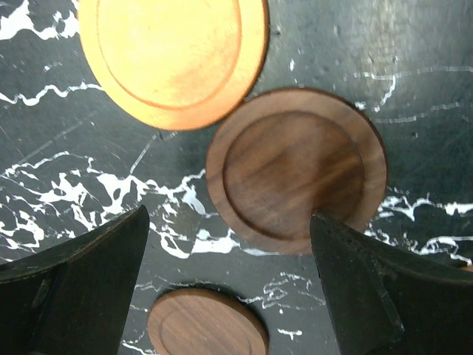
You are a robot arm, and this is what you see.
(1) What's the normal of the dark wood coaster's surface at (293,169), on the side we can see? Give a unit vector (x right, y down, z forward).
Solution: x=-0.20, y=0.38, z=-0.90
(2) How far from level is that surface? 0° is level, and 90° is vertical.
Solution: 0 degrees
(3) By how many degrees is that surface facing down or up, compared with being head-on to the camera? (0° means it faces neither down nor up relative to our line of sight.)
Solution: down by 21 degrees
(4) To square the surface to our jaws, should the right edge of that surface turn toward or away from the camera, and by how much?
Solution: turn it away from the camera by 12 degrees
